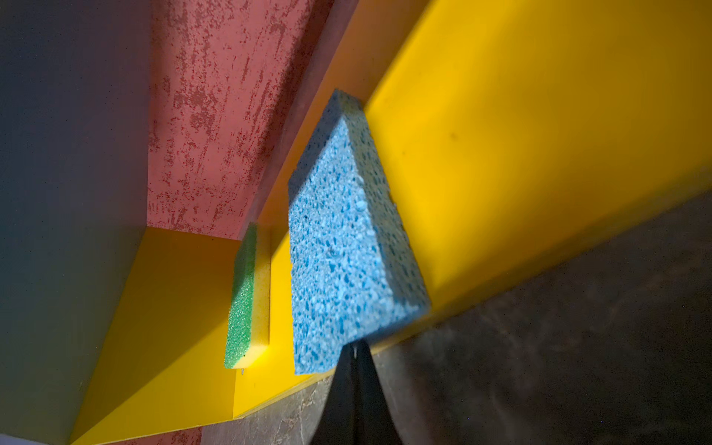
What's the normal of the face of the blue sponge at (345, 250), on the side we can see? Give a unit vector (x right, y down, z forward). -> [-0.81, -0.19, -0.55]
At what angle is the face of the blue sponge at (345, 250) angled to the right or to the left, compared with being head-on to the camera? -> 58° left.
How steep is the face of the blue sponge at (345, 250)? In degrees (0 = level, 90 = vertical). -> 1°.
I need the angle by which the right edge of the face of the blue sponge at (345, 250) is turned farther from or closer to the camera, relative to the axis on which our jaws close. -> 56° closer.
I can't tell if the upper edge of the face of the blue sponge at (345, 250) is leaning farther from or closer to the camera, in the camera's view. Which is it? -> Farther.
